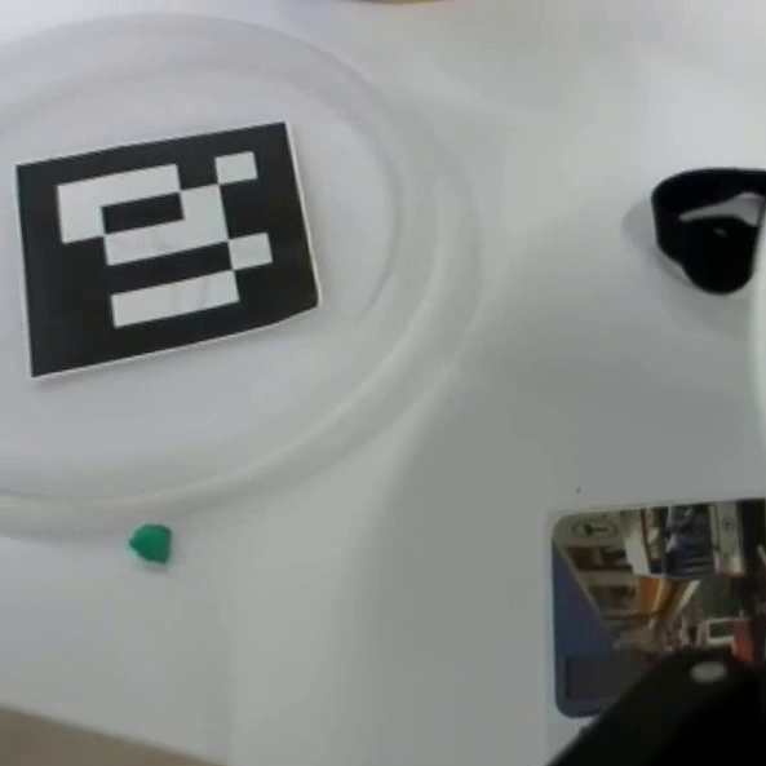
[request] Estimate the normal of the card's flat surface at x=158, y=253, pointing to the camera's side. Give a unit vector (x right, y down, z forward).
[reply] [-0.29, -0.45, -0.84]
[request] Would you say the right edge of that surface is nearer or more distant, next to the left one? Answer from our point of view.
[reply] nearer
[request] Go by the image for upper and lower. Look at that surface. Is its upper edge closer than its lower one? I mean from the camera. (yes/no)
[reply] no
